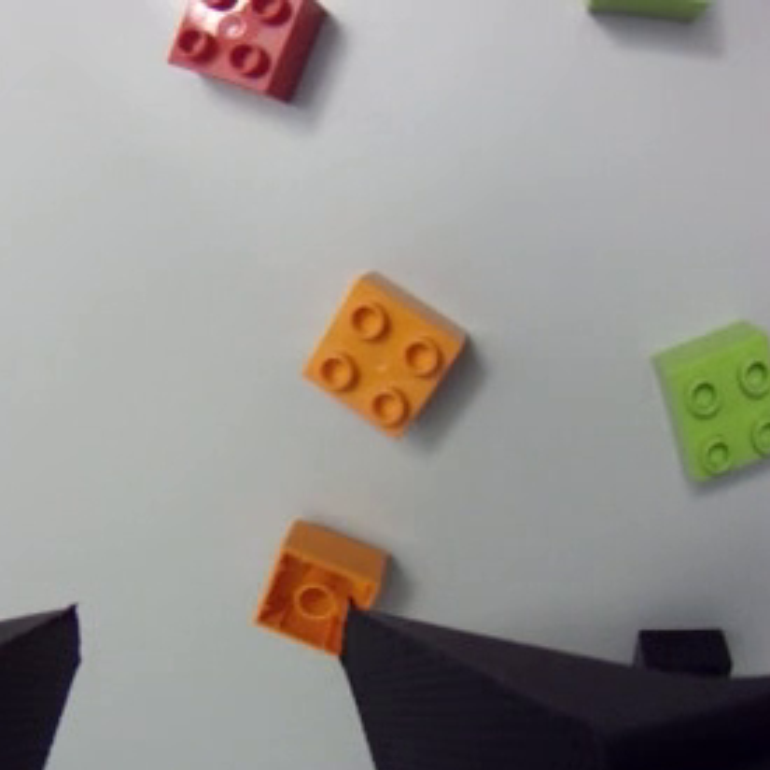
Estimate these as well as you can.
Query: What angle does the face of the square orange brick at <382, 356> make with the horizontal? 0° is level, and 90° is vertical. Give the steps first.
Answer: Normal (right, down, forward): [-0.18, 0.22, -0.96]
Up: [-0.19, 0.26, -0.95]
Result: 2°
